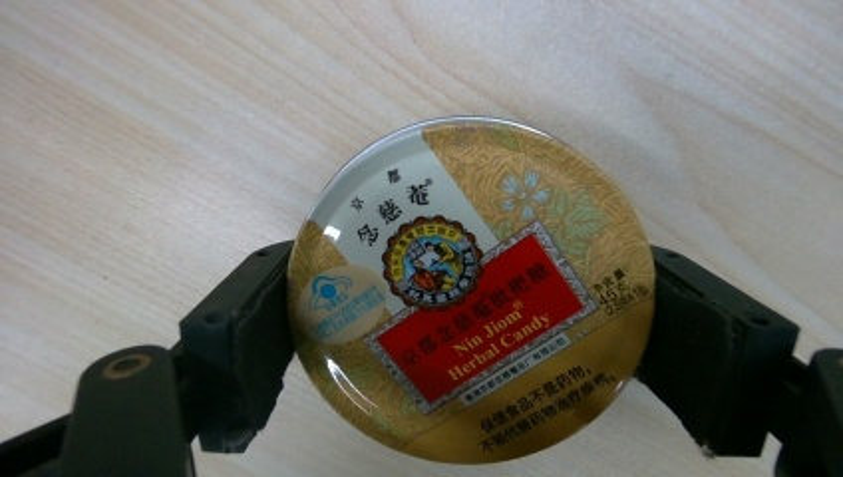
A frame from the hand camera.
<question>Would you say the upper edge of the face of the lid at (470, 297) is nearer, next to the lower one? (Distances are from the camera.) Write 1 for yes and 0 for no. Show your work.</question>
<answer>Normal (right, down, forward): [-0.02, 0.19, -0.98]
Result: 1</answer>
